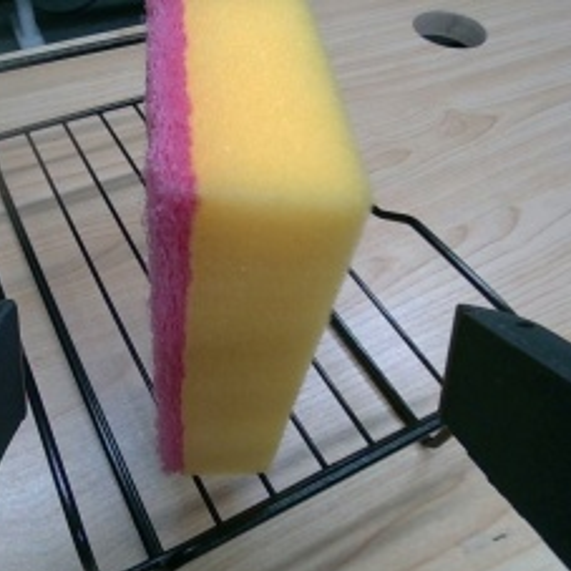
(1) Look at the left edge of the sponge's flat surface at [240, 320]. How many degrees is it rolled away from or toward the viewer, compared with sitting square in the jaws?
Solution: Away from the viewer by 1°.
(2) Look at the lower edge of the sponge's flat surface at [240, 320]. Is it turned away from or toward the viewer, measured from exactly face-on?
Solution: Away from the viewer.
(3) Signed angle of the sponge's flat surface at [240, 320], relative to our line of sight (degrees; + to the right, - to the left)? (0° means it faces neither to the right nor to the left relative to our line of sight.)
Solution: 4
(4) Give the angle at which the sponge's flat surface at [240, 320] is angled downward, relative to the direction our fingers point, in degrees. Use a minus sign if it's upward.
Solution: 36
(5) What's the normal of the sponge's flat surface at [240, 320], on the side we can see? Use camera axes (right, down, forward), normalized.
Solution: (0.09, 0.78, -0.62)
